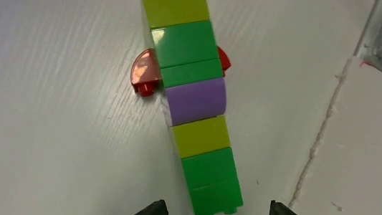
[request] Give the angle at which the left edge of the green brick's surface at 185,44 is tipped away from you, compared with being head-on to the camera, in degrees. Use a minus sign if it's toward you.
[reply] -6
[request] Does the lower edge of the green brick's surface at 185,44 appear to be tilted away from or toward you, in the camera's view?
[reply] toward
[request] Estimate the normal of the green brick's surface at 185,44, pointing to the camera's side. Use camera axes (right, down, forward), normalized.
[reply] (0.11, -0.08, -0.99)
